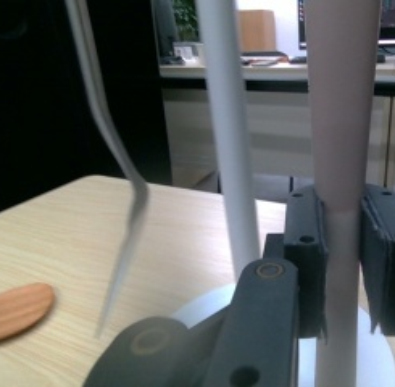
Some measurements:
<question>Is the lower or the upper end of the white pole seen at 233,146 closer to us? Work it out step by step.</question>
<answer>Ends: lower 247,276; upper 217,0
Axis, upper to lower (right, down, forward): x=0.14, y=0.91, z=0.39
Result: upper</answer>
